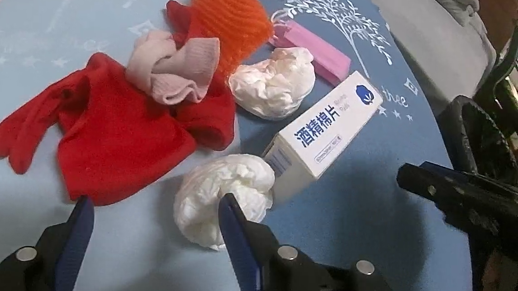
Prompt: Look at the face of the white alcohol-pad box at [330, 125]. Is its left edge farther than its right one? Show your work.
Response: Normal (right, down, forward): (0.37, -0.45, -0.81)
Result: No.

